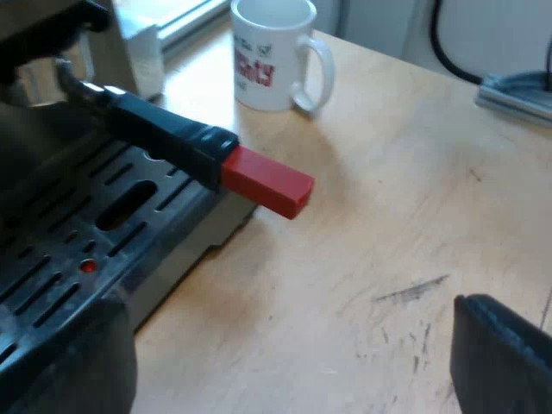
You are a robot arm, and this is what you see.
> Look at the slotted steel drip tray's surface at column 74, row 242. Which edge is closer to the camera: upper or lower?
Lower.
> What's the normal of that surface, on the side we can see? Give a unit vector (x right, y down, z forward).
[0.06, -0.69, -0.72]
